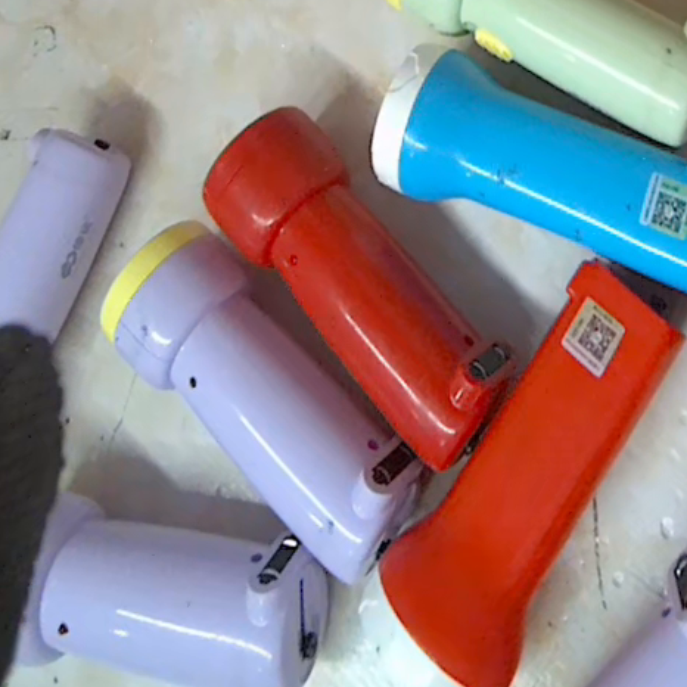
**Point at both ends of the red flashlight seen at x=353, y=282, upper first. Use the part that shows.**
x=237, y=136 and x=476, y=437

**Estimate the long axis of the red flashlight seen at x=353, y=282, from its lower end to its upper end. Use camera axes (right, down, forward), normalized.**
x=-0.65, y=-0.72, z=0.25

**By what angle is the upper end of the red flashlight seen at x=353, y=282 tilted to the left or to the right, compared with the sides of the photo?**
to the left by 39°

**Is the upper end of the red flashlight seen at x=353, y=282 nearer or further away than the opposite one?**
further away

